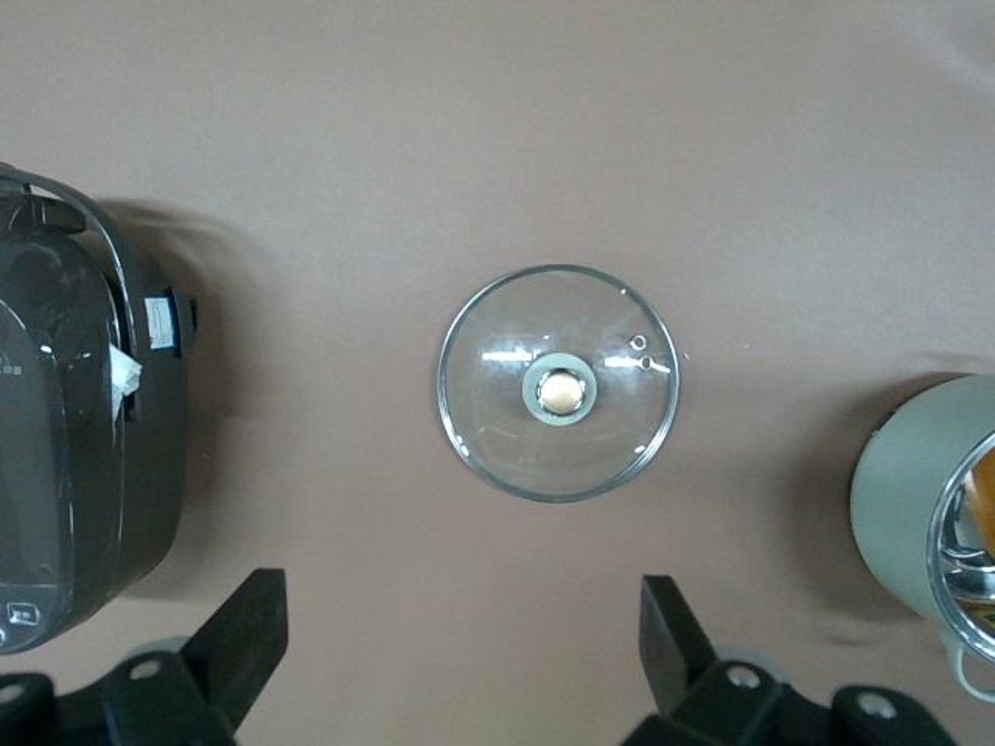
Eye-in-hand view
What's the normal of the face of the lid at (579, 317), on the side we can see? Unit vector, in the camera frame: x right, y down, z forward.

[-0.03, 0.12, -0.99]

